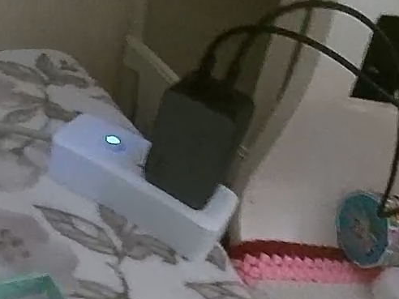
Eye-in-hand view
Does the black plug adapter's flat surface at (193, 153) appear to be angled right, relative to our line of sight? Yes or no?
No.
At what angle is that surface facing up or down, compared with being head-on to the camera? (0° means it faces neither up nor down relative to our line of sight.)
28° down.
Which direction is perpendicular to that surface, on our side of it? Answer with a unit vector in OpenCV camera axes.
(-0.33, 0.44, -0.84)
